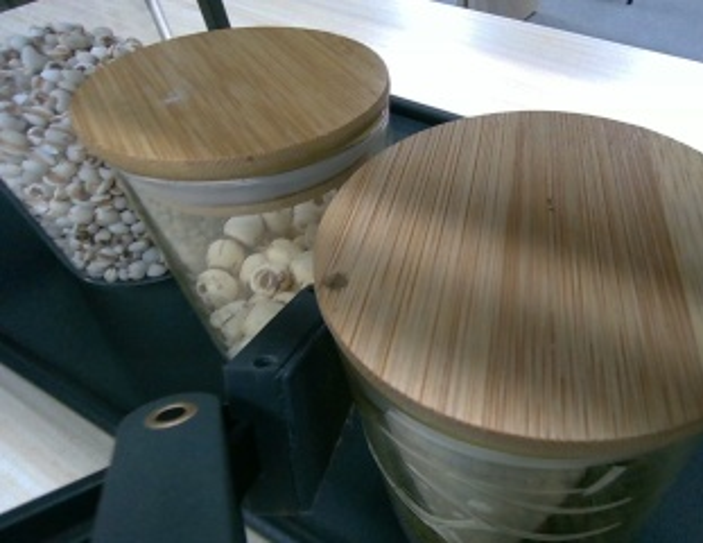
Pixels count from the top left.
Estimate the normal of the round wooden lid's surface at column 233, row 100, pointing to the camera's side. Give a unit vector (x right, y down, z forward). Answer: x=-0.12, y=-0.68, z=-0.72
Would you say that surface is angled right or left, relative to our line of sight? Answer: Left.
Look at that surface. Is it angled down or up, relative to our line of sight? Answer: Up.
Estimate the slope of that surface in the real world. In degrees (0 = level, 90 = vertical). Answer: 1°.
